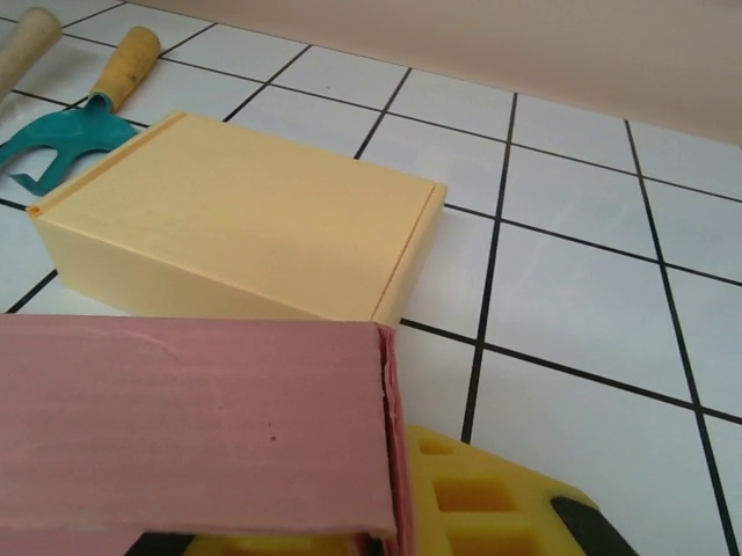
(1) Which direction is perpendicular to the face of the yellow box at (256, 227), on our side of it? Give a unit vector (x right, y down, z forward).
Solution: [0.10, -0.69, -0.72]
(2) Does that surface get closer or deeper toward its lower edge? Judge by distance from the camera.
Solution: Closer.
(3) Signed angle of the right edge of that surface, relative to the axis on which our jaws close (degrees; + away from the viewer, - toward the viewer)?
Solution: 7
